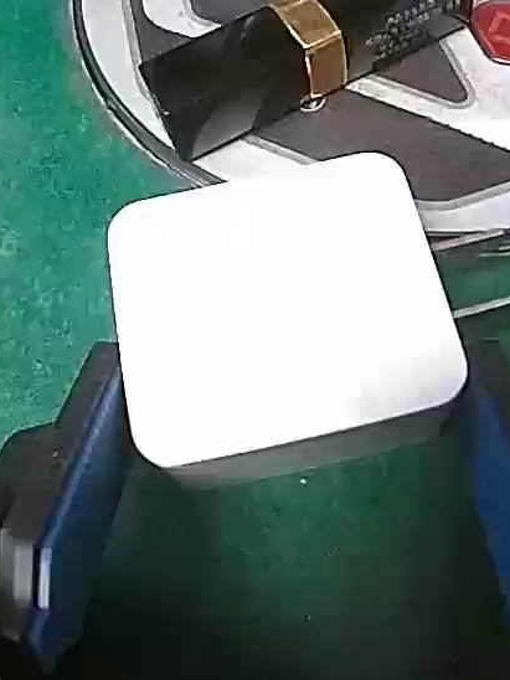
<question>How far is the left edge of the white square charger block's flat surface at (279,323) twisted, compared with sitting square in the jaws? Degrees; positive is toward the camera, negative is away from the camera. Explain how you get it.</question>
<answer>Normal (right, down, forward): (-0.11, -0.33, -0.94)
Line between the fingertips: (1.00, 0.01, -0.05)
Result: -4</answer>
